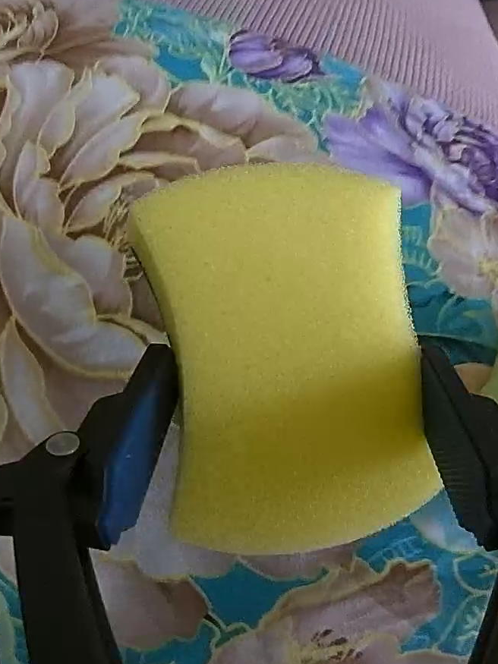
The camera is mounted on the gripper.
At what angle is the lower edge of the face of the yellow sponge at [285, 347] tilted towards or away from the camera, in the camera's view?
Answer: 11° towards
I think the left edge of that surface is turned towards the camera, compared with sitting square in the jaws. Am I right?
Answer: Yes
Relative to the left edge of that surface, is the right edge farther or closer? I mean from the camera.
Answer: Farther
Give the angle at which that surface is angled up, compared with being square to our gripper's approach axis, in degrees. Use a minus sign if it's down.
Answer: 41
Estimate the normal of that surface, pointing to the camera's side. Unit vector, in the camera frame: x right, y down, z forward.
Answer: [0.09, -0.23, -0.97]
